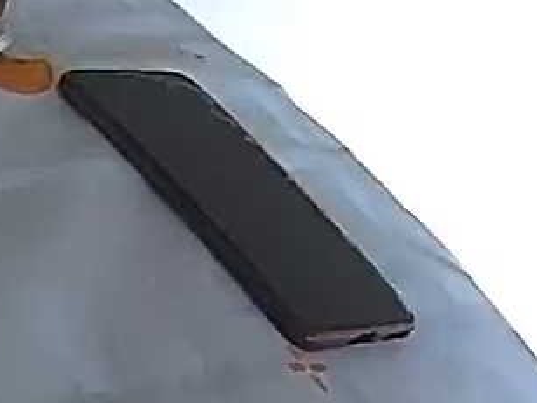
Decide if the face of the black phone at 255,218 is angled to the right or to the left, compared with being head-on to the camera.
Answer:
to the right
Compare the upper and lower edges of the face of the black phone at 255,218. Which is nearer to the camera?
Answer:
the lower edge
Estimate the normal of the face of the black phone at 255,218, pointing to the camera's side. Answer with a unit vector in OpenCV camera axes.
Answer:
[0.44, -0.76, -0.47]
